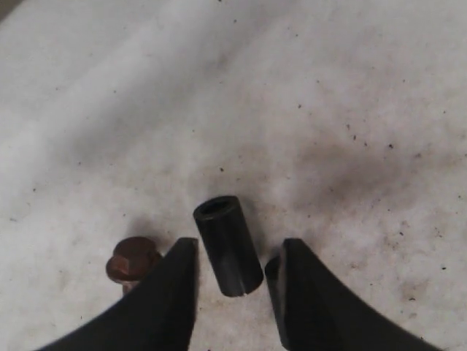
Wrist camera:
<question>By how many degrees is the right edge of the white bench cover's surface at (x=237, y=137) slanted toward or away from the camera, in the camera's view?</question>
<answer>away from the camera by 5 degrees</answer>
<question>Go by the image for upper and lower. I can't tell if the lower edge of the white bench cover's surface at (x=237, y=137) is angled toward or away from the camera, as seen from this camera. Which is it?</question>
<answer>away from the camera</answer>
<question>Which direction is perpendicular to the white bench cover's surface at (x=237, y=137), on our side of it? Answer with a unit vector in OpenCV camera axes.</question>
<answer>(0.07, 0.30, -0.95)</answer>
